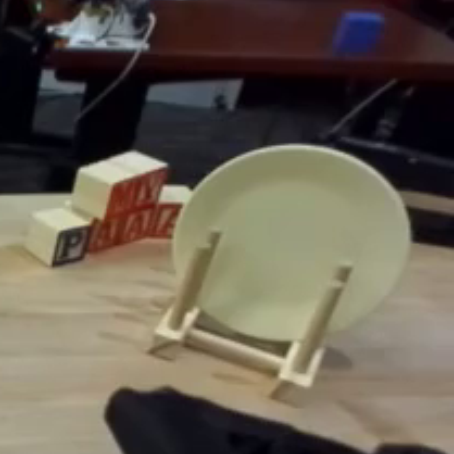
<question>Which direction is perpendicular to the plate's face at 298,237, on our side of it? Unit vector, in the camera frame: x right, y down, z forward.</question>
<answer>x=-0.17, y=0.27, z=-0.95</answer>
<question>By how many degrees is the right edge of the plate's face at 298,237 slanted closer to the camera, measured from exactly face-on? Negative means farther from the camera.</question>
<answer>7</answer>
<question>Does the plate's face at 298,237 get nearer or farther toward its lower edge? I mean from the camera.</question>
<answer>farther</answer>
